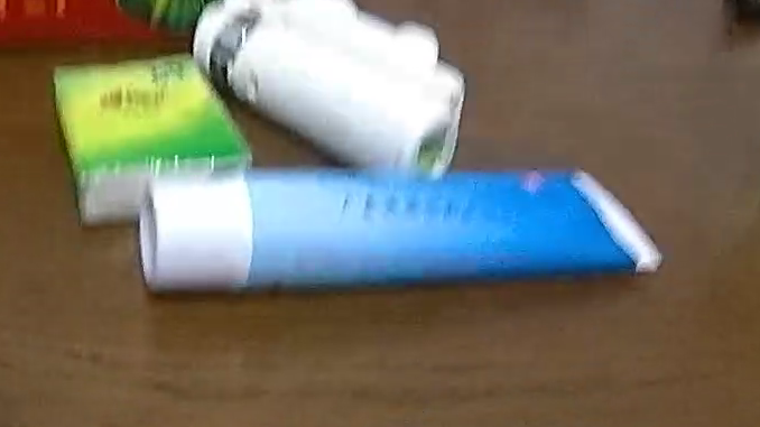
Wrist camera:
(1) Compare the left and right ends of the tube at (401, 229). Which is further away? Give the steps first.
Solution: Ends: right (660, 219); left (139, 240)
Axis, left to right (right, down, forward): x=0.88, y=-0.03, z=0.47
Result: The right end
